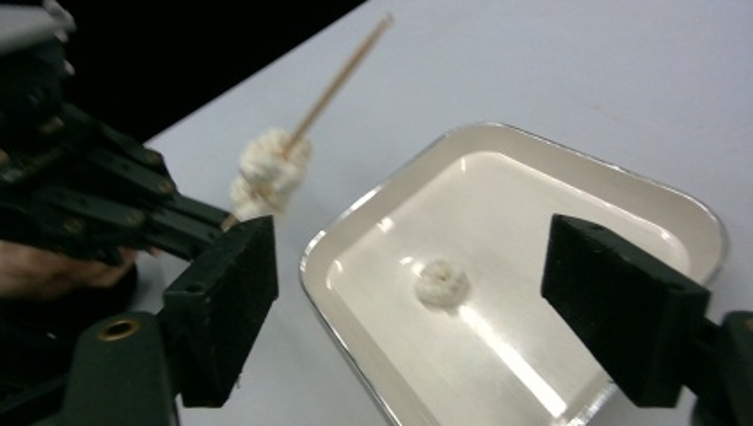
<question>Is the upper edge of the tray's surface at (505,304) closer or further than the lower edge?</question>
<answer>further</answer>
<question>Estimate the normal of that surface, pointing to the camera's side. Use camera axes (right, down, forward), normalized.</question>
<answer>x=-0.36, y=-0.65, z=-0.67</answer>
